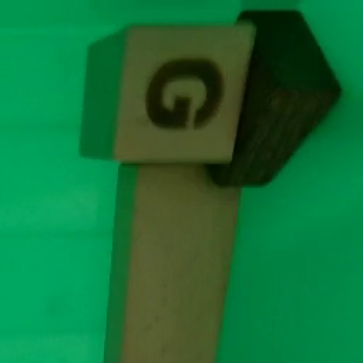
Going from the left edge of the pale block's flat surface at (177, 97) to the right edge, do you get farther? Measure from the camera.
yes

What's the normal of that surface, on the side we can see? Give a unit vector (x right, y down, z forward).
x=0.43, y=0.12, z=-0.89

